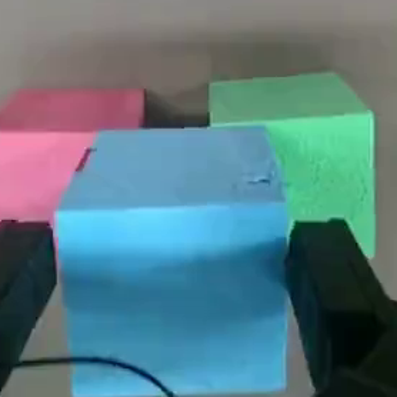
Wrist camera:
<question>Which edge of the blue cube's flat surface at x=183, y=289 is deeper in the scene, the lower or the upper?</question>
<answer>lower</answer>
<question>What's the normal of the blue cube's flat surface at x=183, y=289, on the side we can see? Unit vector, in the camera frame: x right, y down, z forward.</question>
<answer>x=0.03, y=0.41, z=-0.91</answer>
